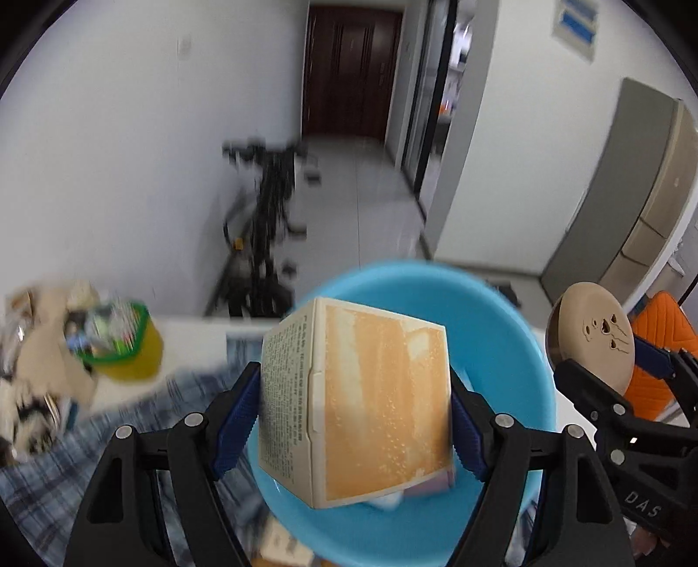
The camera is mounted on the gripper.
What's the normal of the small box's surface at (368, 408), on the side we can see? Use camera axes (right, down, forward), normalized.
(0.45, -0.36, -0.81)

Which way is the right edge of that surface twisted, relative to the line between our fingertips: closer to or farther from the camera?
Farther from the camera

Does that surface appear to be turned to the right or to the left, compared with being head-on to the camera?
To the right

